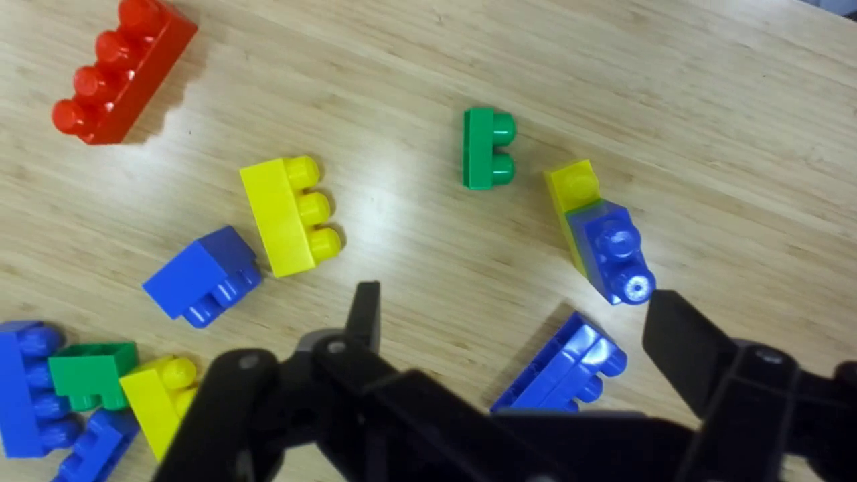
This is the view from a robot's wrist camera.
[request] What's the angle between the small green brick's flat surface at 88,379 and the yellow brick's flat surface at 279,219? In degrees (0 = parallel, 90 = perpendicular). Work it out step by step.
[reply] Normal (right, down, forward): [-0.04, 0.23, -0.97]
Other normal: [-0.03, 0.23, -0.97]
Result: 0°
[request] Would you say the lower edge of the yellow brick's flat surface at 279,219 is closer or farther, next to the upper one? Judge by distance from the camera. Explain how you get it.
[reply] Normal (right, down, forward): [-0.03, 0.23, -0.97]
Result: farther
